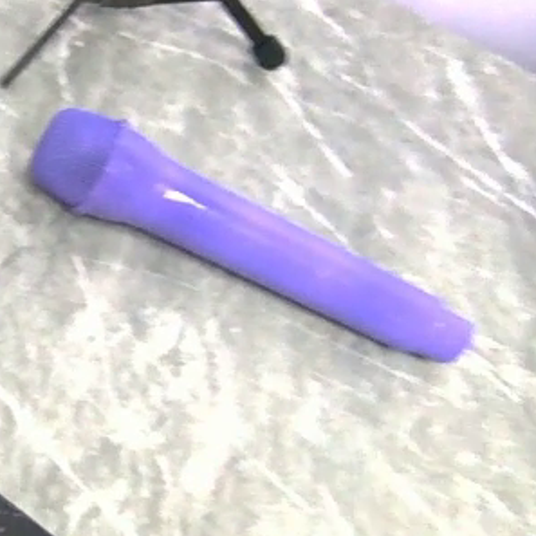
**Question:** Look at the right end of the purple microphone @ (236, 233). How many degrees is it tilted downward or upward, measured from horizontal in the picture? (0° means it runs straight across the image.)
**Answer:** 26° downward

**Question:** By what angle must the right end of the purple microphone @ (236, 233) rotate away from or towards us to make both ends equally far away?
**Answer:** Turn it 25° towards us

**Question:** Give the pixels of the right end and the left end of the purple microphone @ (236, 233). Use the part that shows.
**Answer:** (466, 348) and (42, 137)

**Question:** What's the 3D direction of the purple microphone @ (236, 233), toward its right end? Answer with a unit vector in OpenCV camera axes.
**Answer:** [0.78, 0.44, 0.44]

